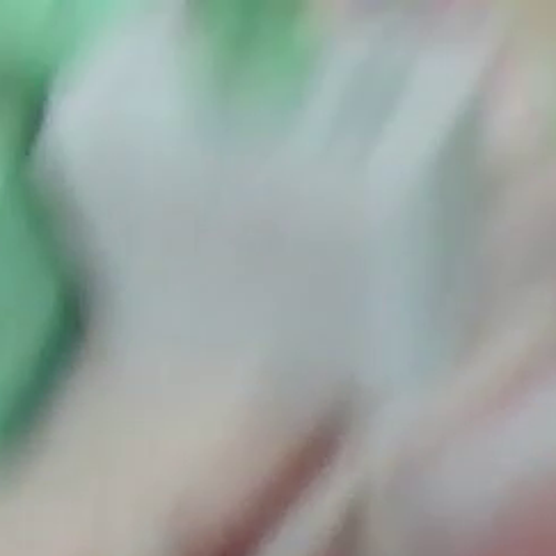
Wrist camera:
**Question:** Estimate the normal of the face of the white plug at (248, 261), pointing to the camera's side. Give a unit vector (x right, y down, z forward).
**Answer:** [-0.41, 0.76, -0.50]

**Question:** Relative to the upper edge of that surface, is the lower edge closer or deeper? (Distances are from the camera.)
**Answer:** deeper

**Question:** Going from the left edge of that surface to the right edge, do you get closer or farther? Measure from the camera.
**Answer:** closer

